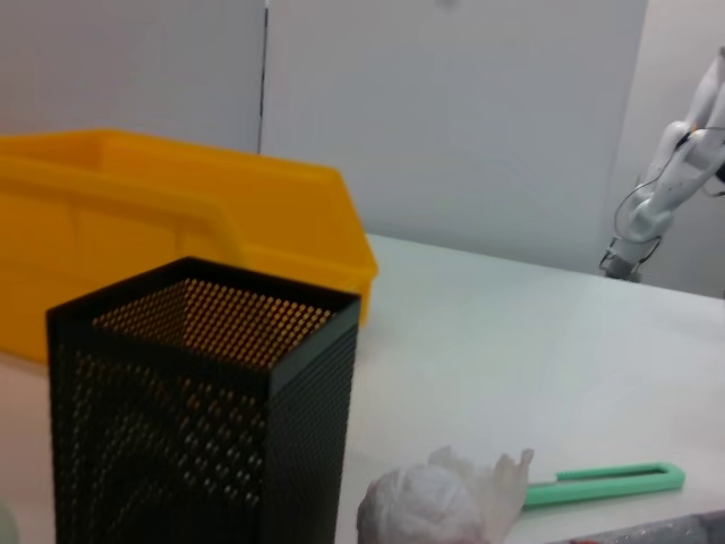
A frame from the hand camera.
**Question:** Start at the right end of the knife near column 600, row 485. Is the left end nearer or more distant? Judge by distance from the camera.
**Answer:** nearer

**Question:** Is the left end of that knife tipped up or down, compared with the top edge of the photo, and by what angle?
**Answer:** down by 8°

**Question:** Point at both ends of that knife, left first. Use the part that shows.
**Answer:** column 521, row 495 and column 684, row 473

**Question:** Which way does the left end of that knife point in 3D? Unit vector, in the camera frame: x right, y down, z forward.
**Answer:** x=-0.92, y=-0.01, z=-0.40

